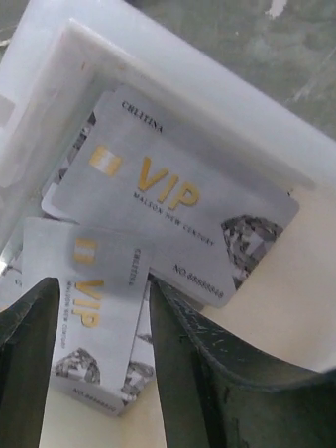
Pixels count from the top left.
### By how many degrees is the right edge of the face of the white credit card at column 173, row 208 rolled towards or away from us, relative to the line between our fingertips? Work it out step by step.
Normal (right, down, forward): x=0.07, y=0.35, z=-0.93
Line between the fingertips: x=0.99, y=0.00, z=0.13
Result: 3 deg towards

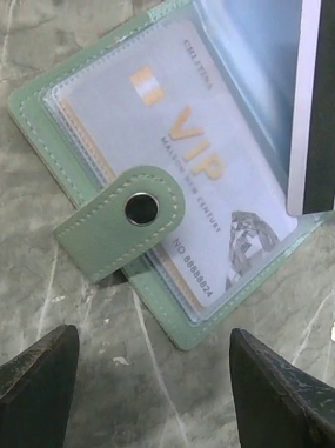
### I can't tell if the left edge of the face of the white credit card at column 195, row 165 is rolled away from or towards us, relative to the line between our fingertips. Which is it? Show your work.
Normal (right, down, forward): x=0.42, y=-0.03, z=-0.91
Line between the fingertips: x=1.00, y=0.00, z=0.00
Result: Towards

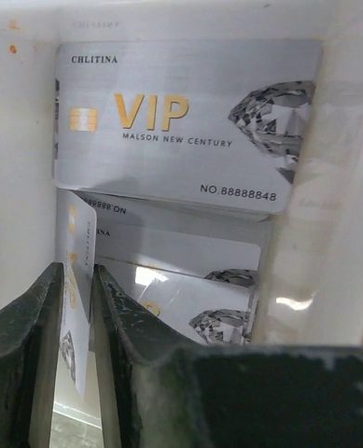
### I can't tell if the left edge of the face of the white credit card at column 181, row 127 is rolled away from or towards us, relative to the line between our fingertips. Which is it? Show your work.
Normal (right, down, forward): x=-0.14, y=0.24, z=-0.96
Line between the fingertips: x=0.97, y=0.00, z=0.25
Result: Away

